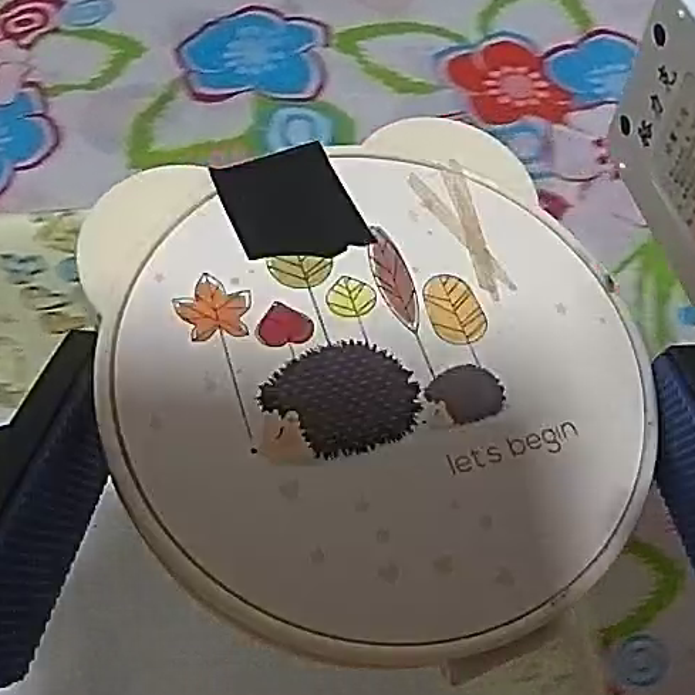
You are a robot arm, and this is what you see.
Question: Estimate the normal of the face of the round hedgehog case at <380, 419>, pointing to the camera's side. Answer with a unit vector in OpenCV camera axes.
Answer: [0.16, -0.44, -0.89]

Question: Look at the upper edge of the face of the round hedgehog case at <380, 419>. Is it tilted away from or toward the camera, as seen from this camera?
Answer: Away.

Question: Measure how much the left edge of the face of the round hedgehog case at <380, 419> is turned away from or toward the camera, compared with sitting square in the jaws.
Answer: Toward by 10°.

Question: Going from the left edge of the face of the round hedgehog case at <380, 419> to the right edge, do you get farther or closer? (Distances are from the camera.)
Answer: Farther.

